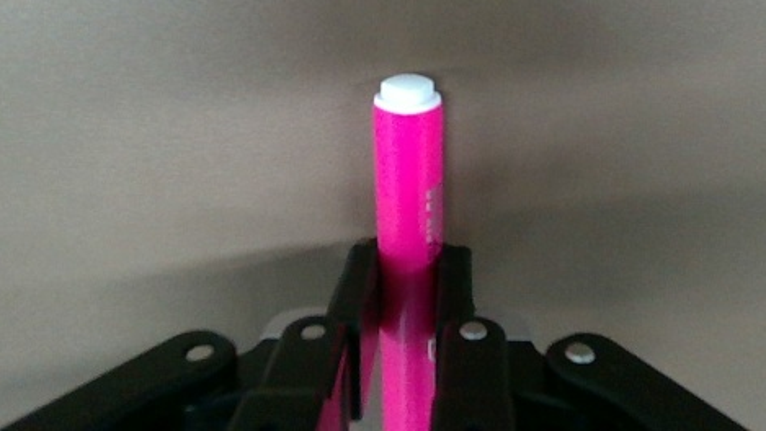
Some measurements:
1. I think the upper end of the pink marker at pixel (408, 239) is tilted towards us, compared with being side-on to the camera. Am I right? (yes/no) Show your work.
Ends: upper (411, 74); lower (405, 430)
Axis, lower to upper (right, down, forward): [-0.01, -0.89, -0.45]
Result: Yes
